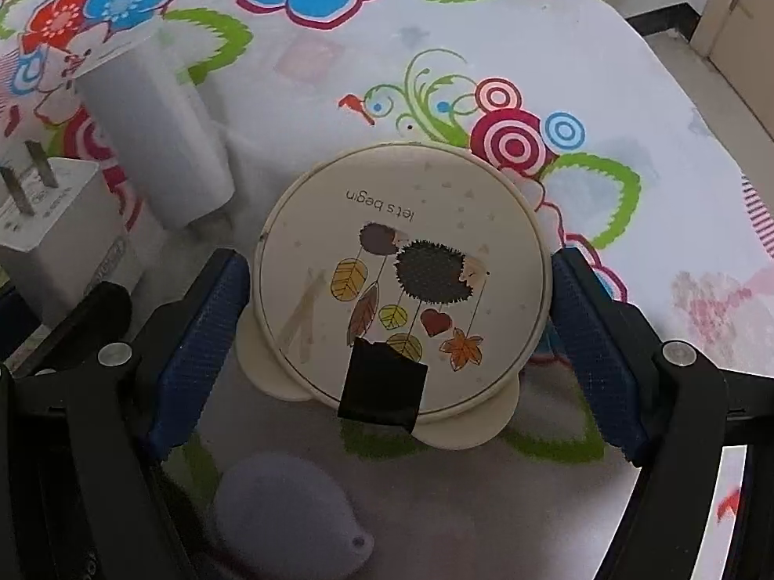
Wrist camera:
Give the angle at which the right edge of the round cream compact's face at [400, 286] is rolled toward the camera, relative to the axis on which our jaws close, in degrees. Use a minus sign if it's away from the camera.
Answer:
2
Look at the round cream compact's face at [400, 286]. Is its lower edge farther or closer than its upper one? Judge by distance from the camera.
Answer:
closer
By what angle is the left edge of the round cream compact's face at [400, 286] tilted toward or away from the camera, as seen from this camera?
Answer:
away from the camera by 1°
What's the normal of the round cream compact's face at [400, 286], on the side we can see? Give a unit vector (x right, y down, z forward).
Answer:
(-0.05, -0.22, -0.97)
